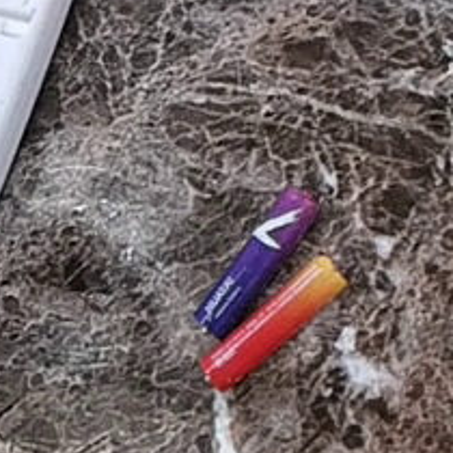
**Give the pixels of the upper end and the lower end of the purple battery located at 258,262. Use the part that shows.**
308,194 and 207,329

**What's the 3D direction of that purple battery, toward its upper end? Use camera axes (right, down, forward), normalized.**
(0.61, -0.79, 0.01)

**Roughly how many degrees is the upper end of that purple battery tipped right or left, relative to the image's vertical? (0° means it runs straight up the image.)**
Right by 37°.

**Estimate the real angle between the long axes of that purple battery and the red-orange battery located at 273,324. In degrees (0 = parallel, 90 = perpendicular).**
9°.

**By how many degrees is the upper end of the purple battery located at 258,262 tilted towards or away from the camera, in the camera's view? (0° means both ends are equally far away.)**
0°.

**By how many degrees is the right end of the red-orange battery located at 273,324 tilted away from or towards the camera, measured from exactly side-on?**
Towards by 4°.

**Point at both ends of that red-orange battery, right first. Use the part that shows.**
335,265 and 210,381

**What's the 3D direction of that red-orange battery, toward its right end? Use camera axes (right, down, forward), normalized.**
(0.72, -0.69, -0.04)

